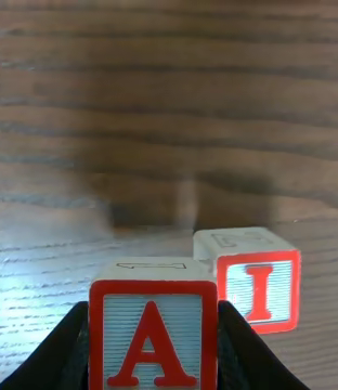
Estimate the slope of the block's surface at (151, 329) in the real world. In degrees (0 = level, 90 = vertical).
16°
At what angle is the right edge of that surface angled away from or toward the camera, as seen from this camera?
Away from the camera by 2°
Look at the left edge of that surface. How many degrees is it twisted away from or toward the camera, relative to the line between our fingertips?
Toward the camera by 2°
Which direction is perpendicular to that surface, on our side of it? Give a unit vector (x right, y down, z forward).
[0.09, -0.10, -0.99]
